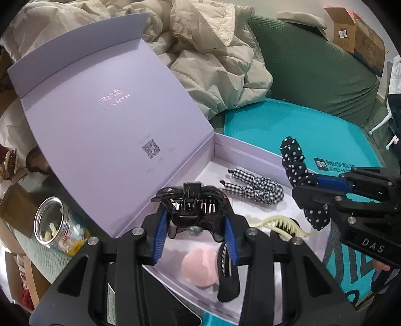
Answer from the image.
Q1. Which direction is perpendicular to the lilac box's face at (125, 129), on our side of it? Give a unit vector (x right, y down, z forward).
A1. (0.60, -0.13, -0.79)

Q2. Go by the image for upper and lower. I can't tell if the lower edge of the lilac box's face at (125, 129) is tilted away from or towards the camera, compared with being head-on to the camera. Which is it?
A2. towards

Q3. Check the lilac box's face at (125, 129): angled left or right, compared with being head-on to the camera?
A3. right

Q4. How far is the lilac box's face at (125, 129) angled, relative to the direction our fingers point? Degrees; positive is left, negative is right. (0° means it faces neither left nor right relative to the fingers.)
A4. -37

